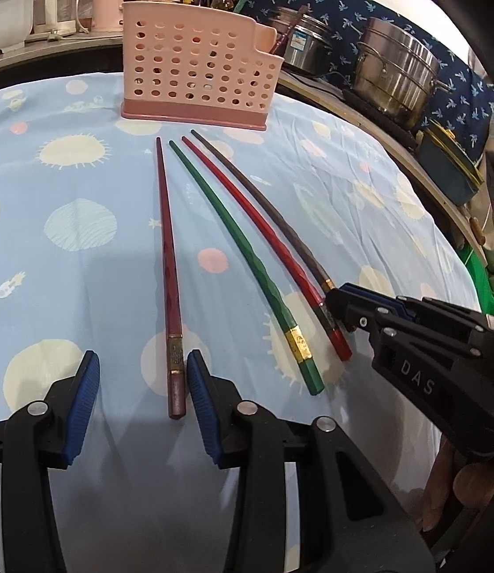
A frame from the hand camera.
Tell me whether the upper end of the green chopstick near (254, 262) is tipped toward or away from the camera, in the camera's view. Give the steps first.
Ends: upper (170, 141); lower (318, 393)
Axis, lower to upper (right, down, forward): x=-0.45, y=-0.82, z=0.37
Result: away
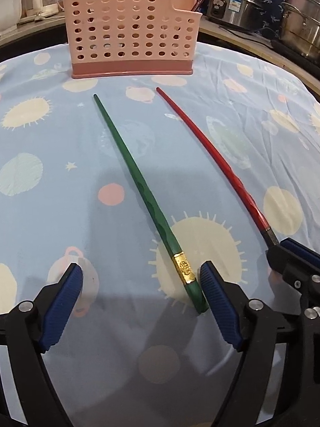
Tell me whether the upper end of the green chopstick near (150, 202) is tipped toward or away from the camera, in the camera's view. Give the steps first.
Ends: upper (94, 94); lower (204, 312)
Axis, lower to upper (right, down, forward): x=-0.42, y=-0.82, z=0.40
Result: away
